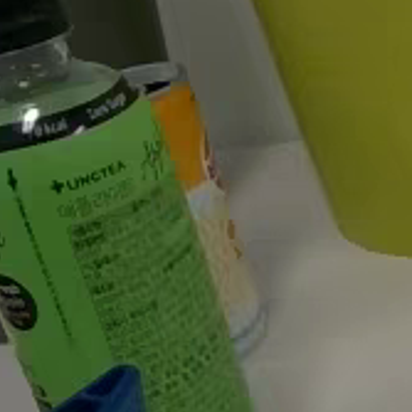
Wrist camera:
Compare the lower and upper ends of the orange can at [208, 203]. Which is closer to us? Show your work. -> Ends: upper [160, 58]; lower [257, 348]
Axis, lower to upper (right, down, forward): (-0.29, -0.87, -0.41)
Result: the upper end
